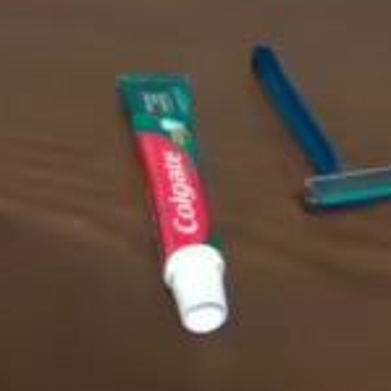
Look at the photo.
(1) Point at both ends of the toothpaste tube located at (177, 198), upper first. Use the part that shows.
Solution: (152, 70) and (204, 333)
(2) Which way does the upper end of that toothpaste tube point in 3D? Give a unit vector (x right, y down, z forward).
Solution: x=-0.16, y=-0.69, z=0.70
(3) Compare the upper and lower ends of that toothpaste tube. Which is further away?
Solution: the upper end
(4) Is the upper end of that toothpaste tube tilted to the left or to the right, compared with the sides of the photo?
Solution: to the left
